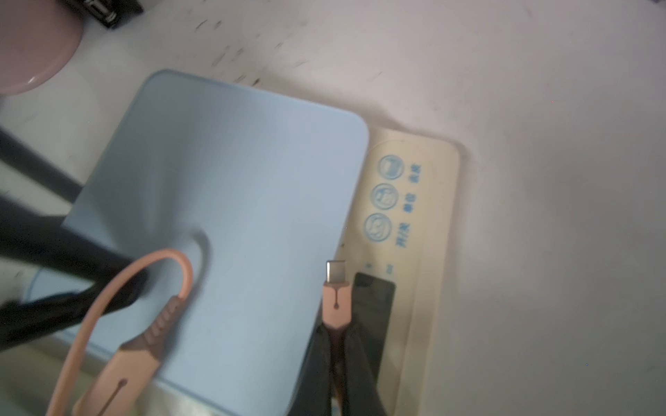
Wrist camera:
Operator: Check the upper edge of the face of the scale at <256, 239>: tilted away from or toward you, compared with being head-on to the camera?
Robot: Away.
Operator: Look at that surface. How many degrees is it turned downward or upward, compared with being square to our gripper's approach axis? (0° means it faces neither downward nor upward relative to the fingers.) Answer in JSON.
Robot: {"direction": "up", "degrees": 44}
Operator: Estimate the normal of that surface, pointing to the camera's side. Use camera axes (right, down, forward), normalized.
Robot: [-0.05, -0.29, -0.95]
